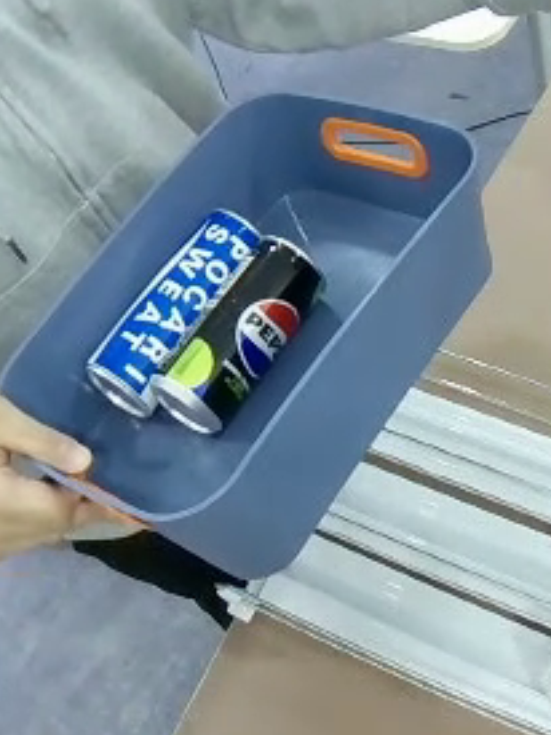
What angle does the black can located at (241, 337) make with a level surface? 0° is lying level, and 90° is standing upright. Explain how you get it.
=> Ends: lower (178, 420); upper (306, 255)
Axis, upper to lower (right, down, forward): (-0.57, 0.76, -0.30)
Up: (-0.32, -0.53, -0.79)
Result: 1 degree
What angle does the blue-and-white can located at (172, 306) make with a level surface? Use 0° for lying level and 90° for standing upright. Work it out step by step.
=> Ends: lower (102, 395); upper (245, 219)
Axis, upper to lower (right, down, forward): (-0.57, 0.75, -0.33)
Up: (-0.32, -0.53, -0.79)
Result: 3 degrees
